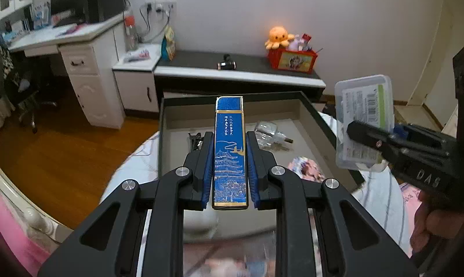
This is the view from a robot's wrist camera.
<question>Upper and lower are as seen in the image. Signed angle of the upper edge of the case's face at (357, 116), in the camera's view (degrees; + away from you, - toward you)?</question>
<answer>-3</answer>
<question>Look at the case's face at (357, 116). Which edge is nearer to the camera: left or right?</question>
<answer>Right.</answer>
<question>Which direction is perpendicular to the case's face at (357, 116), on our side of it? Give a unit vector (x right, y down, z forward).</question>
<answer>[-0.92, 0.06, -0.40]</answer>
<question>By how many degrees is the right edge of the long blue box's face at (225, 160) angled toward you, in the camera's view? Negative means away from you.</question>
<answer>-1</answer>
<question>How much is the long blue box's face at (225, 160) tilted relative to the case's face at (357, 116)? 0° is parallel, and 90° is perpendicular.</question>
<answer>75 deg.</answer>
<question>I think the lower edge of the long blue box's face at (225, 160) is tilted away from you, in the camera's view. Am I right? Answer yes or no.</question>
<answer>No.</answer>
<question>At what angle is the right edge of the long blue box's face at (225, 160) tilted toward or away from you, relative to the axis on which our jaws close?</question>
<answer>1 deg away.</answer>
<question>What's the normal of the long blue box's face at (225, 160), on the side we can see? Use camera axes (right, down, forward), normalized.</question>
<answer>[0.04, -0.54, -0.84]</answer>
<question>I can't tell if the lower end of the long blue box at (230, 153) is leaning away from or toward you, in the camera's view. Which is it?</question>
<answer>Toward.</answer>
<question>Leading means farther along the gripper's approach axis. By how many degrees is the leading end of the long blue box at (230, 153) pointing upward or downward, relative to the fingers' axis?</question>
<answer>26 deg up.</answer>
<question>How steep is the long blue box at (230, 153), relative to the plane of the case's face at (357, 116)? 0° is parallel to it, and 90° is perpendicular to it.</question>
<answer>16 deg.</answer>
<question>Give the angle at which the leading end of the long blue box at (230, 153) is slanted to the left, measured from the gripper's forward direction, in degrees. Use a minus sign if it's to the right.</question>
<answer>-2</answer>
